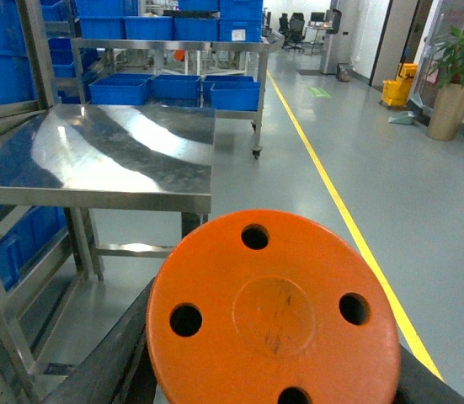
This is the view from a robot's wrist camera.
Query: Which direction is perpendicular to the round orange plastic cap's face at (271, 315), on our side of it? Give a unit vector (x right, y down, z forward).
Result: [0.06, -0.31, -0.95]
